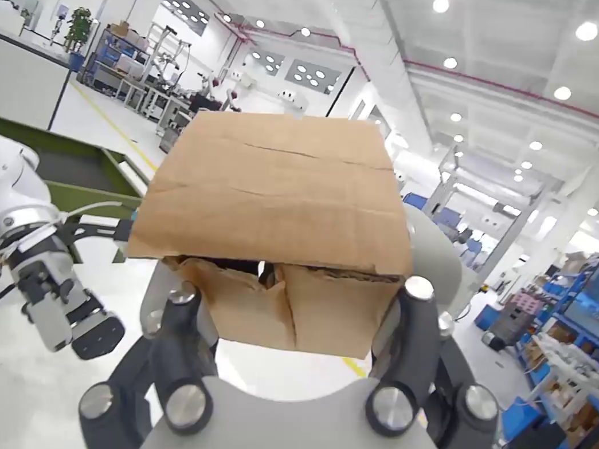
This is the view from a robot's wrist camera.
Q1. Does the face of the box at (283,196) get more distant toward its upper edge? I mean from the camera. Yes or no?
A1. yes

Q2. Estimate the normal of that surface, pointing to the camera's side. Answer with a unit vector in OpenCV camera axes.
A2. [-0.01, -0.60, -0.80]

